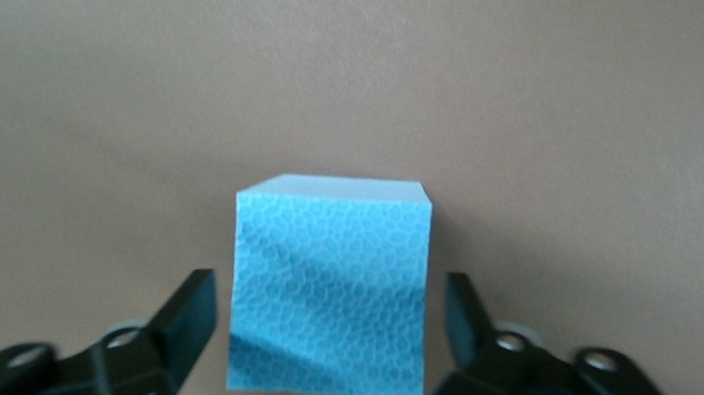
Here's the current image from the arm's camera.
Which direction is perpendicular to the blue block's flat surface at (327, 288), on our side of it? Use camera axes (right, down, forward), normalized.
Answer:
(-0.09, 0.09, -0.99)
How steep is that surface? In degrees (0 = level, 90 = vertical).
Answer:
2°
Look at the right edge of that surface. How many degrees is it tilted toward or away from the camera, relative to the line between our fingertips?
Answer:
toward the camera by 4°
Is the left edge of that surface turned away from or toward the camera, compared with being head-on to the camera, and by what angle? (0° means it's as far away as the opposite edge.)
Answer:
away from the camera by 9°
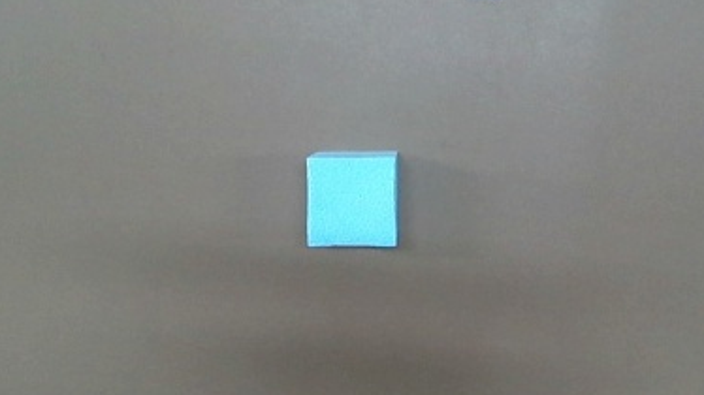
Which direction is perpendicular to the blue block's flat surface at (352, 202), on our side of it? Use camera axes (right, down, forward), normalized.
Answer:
(-0.13, 0.09, -0.99)
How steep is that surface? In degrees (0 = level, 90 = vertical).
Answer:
5°
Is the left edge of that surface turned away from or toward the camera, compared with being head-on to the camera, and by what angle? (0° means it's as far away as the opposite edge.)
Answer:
away from the camera by 7°
